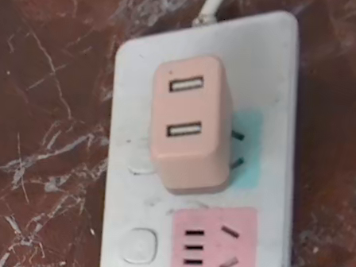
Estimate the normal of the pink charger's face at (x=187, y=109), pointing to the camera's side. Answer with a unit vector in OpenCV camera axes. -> x=-0.16, y=-0.38, z=-0.91
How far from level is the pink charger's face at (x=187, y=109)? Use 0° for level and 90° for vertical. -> 2 deg
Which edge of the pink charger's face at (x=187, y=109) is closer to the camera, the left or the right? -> The right edge
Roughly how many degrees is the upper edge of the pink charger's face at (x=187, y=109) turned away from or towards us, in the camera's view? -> 25 deg away from us
